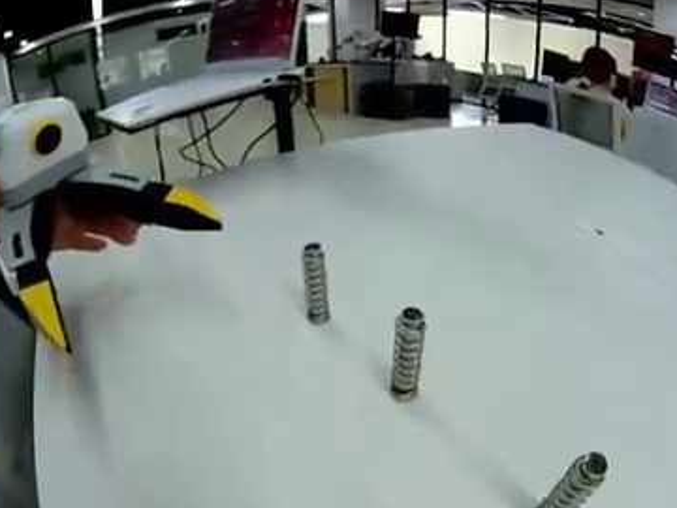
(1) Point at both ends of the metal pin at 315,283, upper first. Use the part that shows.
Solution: 312,243 and 319,322
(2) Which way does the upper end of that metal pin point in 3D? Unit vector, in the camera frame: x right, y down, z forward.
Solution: x=-0.04, y=-0.87, z=-0.49
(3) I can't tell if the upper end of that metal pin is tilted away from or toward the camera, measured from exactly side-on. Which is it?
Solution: Toward.
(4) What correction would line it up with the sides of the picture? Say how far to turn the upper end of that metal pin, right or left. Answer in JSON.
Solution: {"turn": "right", "degrees": 5}
